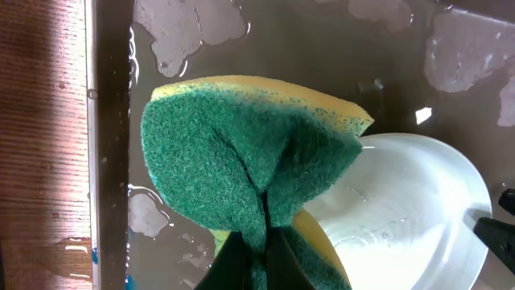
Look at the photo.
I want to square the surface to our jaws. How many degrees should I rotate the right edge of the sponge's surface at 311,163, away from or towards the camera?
turn it 4° towards the camera
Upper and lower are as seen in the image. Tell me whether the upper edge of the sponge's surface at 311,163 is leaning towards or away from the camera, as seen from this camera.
towards
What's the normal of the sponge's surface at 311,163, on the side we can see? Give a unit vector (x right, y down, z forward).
x=0.07, y=0.08, z=-0.99
